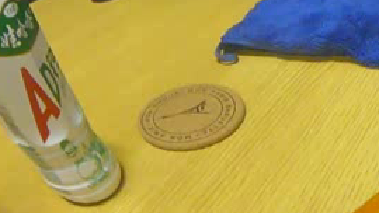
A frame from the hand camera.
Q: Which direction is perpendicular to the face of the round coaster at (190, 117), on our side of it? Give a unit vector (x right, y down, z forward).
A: (-0.31, -0.79, -0.53)
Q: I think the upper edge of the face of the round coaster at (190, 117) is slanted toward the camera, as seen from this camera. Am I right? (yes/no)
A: No.
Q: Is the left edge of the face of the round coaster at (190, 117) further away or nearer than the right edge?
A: Further away.
